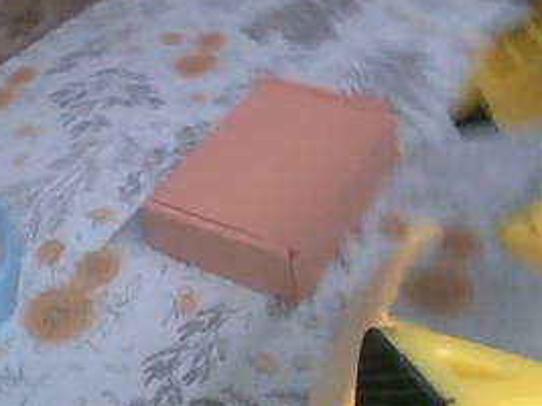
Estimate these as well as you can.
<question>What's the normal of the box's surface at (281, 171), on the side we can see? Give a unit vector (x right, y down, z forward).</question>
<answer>(-0.08, -0.73, -0.67)</answer>
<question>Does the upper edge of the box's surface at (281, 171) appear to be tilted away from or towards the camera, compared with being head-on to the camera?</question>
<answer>away</answer>
